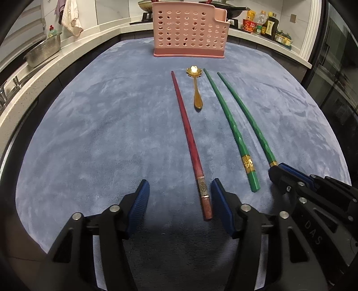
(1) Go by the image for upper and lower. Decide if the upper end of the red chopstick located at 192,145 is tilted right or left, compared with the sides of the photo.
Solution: Left.
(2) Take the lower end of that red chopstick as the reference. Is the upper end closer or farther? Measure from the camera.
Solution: Farther.
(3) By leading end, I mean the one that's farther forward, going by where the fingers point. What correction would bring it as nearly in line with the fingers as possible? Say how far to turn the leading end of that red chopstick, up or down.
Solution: Turn it down by 41°.
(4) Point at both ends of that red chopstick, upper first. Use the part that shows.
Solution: 171,71 and 209,220
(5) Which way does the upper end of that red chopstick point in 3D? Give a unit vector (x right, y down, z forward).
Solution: (-0.16, -0.82, 0.54)
